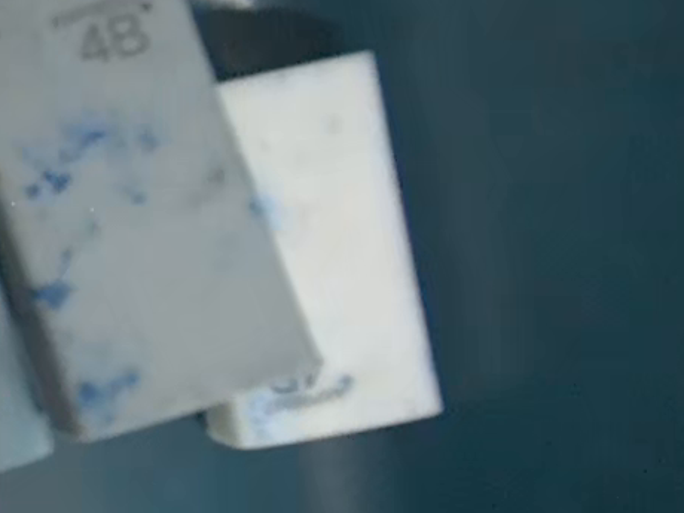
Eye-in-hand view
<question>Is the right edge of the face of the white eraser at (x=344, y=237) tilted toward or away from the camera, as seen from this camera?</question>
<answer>Away from the camera.</answer>
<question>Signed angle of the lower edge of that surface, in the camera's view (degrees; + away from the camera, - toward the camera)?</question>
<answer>3</answer>
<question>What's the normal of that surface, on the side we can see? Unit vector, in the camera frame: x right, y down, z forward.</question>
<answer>[0.59, 0.06, -0.80]</answer>
